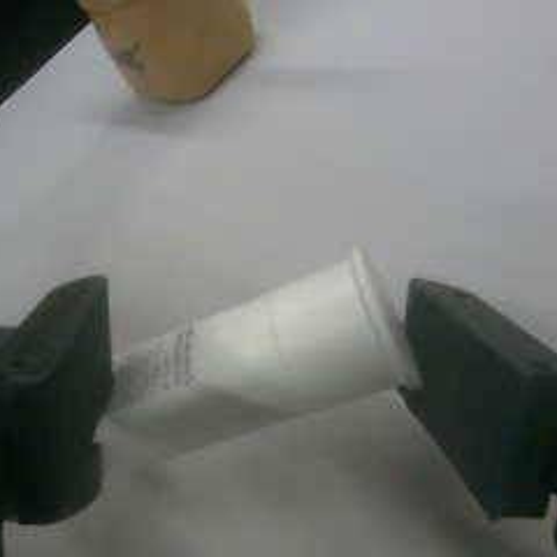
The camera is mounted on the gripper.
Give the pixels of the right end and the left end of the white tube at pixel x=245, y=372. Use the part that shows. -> x=397, y=314 and x=93, y=430
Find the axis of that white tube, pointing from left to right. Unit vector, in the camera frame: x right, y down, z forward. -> (0.90, -0.39, -0.19)
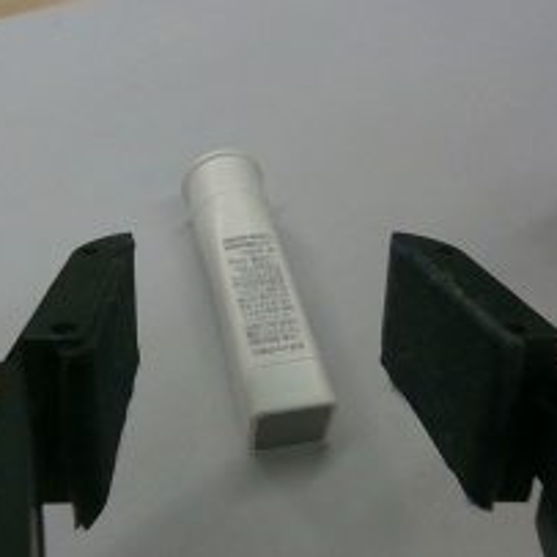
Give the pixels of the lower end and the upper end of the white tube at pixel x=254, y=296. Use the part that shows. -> x=300, y=447 and x=210, y=153
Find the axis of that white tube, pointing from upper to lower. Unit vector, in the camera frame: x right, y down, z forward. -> (0.26, 0.74, -0.62)
